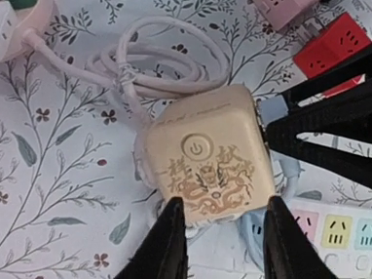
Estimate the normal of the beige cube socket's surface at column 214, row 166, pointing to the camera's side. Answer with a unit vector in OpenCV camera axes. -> [-0.17, 0.35, -0.92]
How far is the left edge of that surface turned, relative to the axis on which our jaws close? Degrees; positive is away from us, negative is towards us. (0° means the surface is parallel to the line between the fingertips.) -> 3
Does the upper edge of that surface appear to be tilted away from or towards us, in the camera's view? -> Towards us.
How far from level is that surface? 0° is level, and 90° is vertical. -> 32°.
